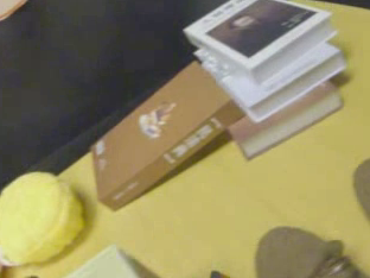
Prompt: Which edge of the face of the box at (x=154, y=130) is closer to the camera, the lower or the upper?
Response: the lower edge

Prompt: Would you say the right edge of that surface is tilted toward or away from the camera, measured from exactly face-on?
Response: toward the camera

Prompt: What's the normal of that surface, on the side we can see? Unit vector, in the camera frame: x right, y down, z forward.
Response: (-0.58, -0.58, -0.57)

